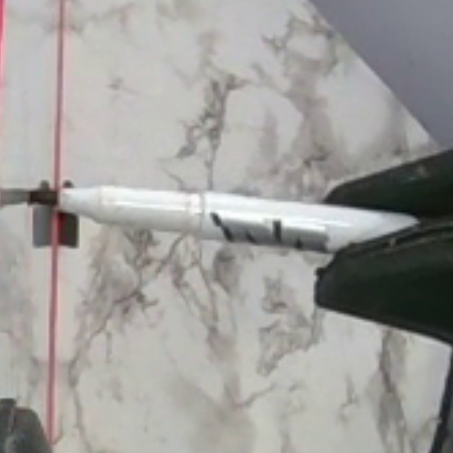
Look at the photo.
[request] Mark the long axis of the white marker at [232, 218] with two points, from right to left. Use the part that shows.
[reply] [414, 234] and [57, 202]
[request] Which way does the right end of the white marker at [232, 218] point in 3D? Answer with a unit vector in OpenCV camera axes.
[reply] x=0.98, y=0.09, z=0.19
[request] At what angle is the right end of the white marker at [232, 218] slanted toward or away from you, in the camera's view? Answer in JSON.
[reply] {"direction": "away", "degrees": 12}
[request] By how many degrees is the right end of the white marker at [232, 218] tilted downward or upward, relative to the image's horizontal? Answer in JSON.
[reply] {"direction": "down", "degrees": 5}
